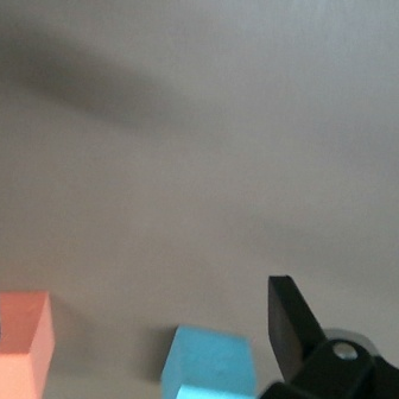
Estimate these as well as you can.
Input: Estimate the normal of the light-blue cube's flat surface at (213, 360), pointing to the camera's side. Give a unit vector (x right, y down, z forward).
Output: [0.29, -0.82, -0.50]
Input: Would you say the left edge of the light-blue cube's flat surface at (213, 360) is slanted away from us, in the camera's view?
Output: no
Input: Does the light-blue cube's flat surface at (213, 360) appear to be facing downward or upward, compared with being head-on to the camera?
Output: upward
